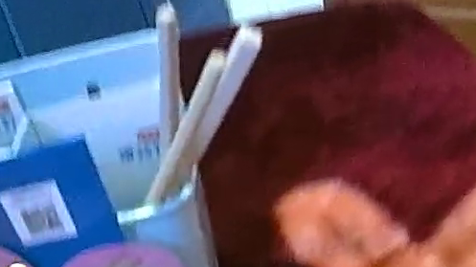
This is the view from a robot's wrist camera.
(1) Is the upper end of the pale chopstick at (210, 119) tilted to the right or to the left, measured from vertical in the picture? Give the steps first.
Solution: Ends: upper (257, 28); lower (161, 209)
Result: To the right.
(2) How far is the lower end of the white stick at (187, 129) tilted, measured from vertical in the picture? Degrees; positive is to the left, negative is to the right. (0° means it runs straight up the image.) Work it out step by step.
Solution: Ends: lower (150, 206); upper (221, 51)
Result: 25
